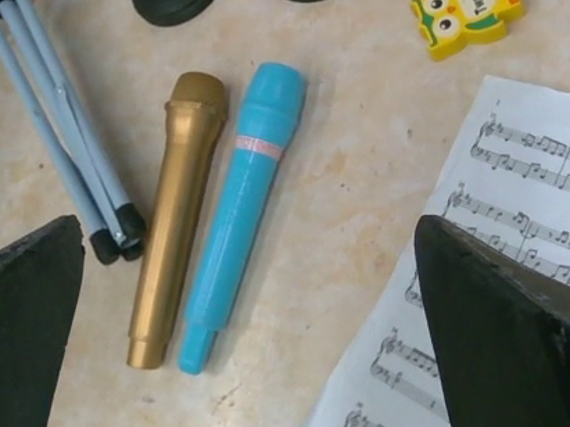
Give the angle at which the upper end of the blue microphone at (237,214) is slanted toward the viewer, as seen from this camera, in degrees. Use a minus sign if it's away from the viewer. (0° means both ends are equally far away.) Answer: 1
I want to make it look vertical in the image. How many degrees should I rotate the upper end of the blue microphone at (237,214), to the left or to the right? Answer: turn it to the left by 17 degrees
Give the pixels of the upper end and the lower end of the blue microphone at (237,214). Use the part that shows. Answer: (284,65) and (188,373)
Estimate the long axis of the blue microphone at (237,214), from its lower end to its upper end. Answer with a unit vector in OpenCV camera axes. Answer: [0.29, -0.96, 0.01]
